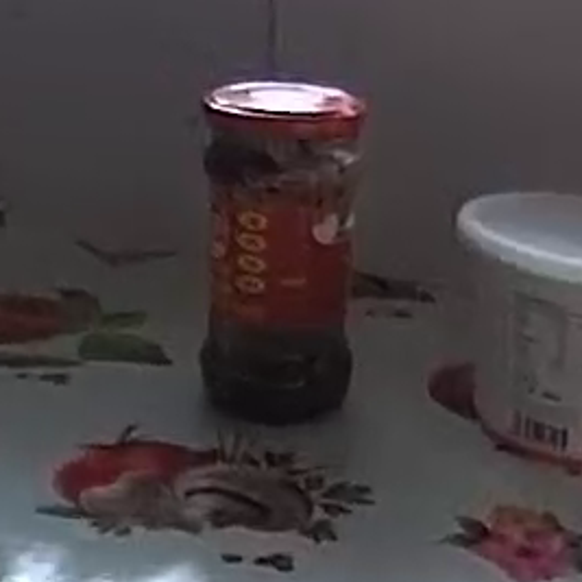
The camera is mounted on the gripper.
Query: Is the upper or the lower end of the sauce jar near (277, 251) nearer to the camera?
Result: the upper end
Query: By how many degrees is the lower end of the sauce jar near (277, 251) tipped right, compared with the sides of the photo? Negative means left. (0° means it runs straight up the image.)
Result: -3
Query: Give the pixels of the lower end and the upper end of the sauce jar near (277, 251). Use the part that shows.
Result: (267, 425) and (284, 77)
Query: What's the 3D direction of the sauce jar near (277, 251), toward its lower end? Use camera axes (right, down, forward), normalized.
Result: x=-0.07, y=0.94, z=0.33
